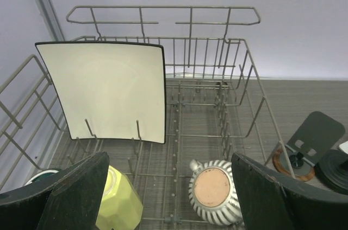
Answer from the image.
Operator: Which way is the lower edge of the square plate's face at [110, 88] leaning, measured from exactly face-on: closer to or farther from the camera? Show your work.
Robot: Normal (right, down, forward): (-0.05, 0.57, -0.82)
Result: farther from the camera
